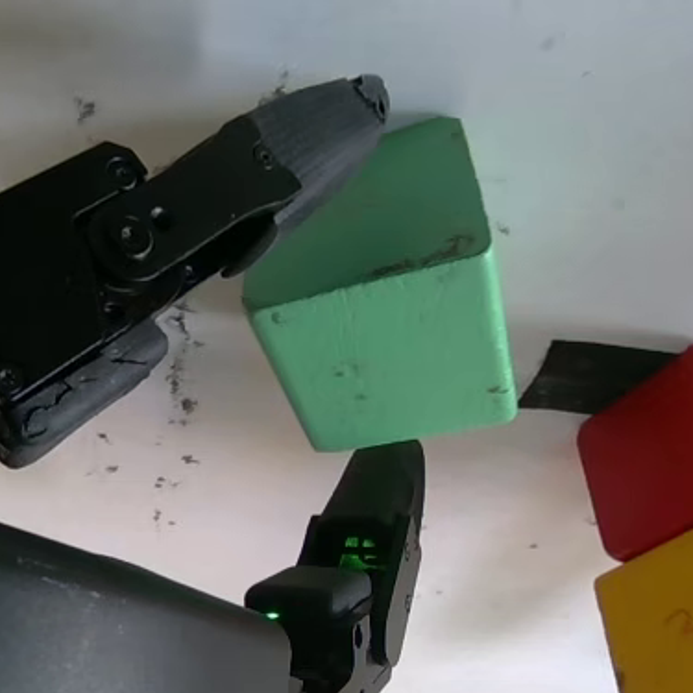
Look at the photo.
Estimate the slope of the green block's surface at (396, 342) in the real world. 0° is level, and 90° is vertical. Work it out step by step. Normal (right, down, forward): (0.03, 0.69, -0.72)
Up: (0.03, 0.70, -0.71)
Result: 1 deg.
